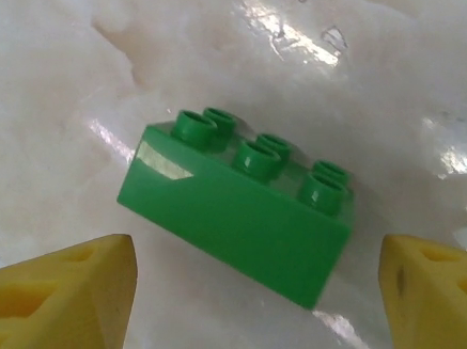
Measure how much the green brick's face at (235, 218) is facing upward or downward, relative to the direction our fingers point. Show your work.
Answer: Normal (right, down, forward): (-0.28, 0.20, -0.94)
Fingers: (0.04, -0.59, 0.81)
Result: 24° upward
